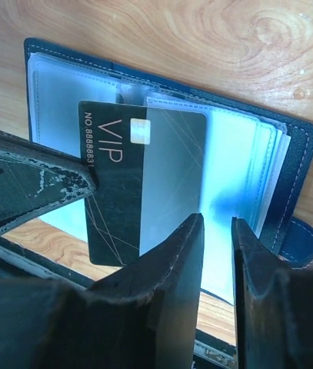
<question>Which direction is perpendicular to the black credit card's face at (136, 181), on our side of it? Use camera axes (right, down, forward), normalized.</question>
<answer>x=-0.18, y=0.44, z=-0.88</answer>
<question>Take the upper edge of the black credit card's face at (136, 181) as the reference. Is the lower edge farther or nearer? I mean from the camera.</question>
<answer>Farther</answer>
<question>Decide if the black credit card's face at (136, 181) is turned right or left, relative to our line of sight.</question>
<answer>Left</answer>
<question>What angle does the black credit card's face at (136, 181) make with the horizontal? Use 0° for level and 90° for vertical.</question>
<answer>24 deg</answer>
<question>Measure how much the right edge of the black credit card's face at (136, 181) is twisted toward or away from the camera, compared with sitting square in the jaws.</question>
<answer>1 deg away</answer>
